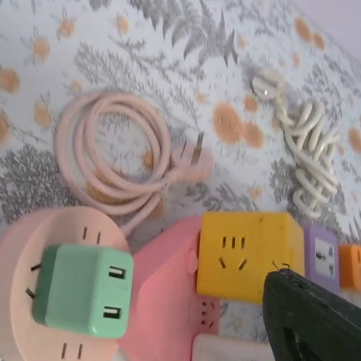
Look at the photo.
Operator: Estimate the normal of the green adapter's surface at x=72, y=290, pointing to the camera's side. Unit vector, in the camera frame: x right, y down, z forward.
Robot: x=-0.50, y=-0.33, z=-0.80
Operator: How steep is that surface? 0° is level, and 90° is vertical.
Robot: 72 deg
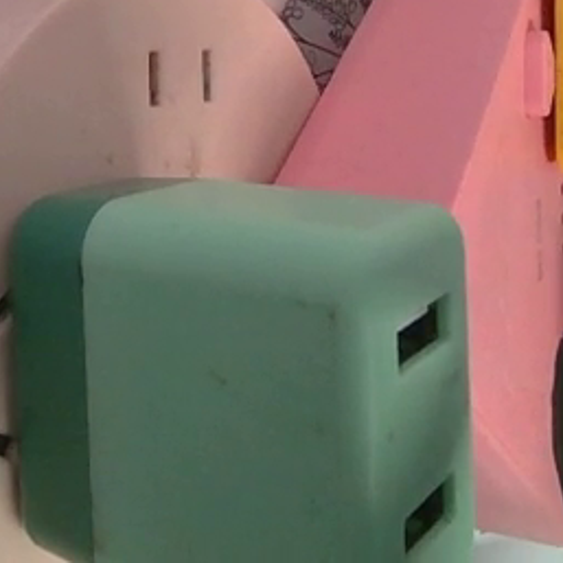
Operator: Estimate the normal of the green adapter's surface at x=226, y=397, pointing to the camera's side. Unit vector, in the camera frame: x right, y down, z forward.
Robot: x=-0.44, y=0.21, z=-0.87
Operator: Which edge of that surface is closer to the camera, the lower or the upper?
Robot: Upper
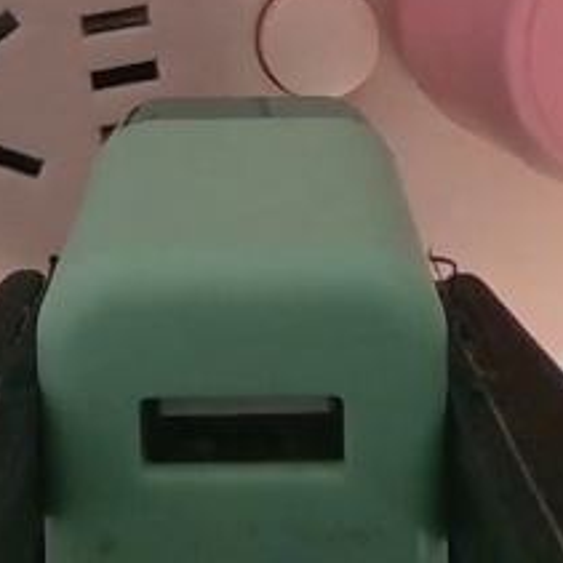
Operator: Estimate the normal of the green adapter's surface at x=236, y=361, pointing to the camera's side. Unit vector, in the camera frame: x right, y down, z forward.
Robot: x=0.07, y=0.38, z=-0.92
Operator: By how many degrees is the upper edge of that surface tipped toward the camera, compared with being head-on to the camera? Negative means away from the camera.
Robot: 26
